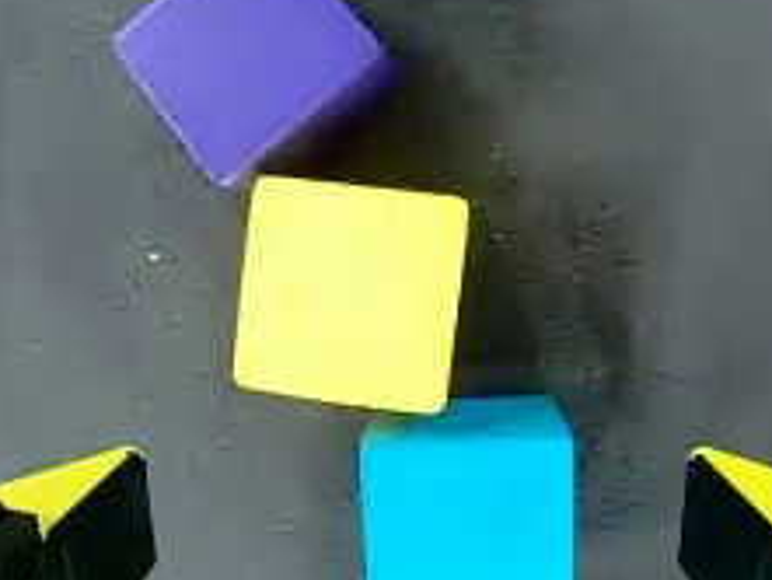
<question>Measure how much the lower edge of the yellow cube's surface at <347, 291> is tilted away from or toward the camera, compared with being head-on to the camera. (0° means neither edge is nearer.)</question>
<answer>7 deg away</answer>
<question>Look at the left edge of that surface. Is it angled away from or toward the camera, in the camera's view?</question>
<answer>Away</answer>
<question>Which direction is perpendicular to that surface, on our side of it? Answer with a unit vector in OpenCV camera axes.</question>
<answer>(-0.11, 0.12, -0.99)</answer>
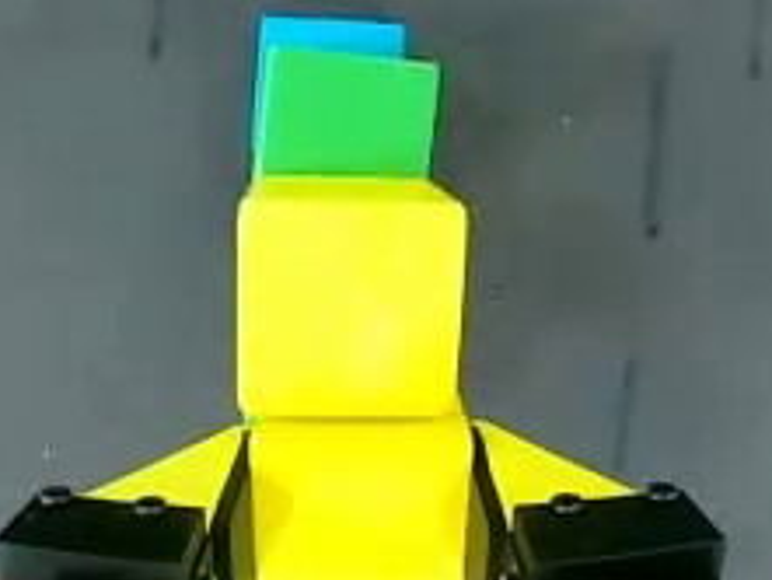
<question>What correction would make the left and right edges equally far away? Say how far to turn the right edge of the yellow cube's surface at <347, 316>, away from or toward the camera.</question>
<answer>Turn it 2 deg toward the camera</answer>
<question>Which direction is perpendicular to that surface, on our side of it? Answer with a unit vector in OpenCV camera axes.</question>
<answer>(0.08, 0.31, -0.95)</answer>
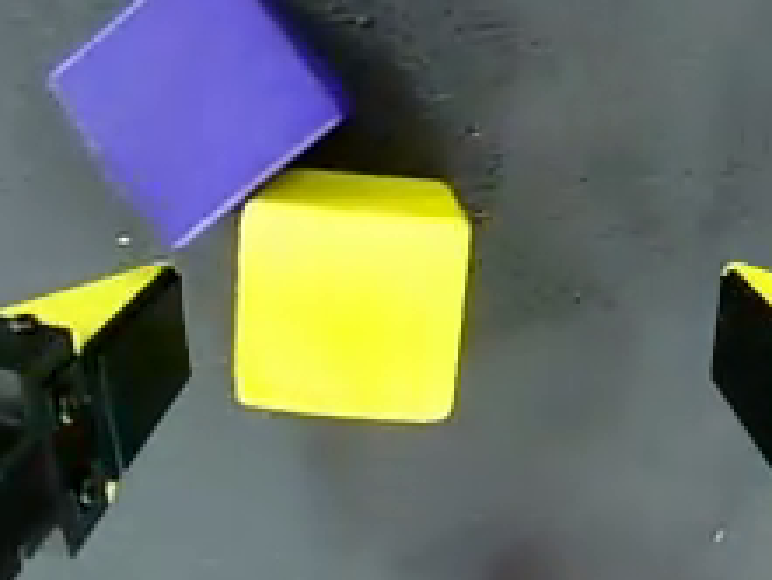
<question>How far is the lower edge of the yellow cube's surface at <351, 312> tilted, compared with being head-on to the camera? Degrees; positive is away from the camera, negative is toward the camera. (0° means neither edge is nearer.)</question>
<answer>20</answer>
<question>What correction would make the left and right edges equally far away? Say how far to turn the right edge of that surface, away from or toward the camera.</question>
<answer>Turn it 4 deg away from the camera</answer>
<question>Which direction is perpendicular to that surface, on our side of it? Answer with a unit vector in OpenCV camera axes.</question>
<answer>(-0.02, 0.30, -0.95)</answer>
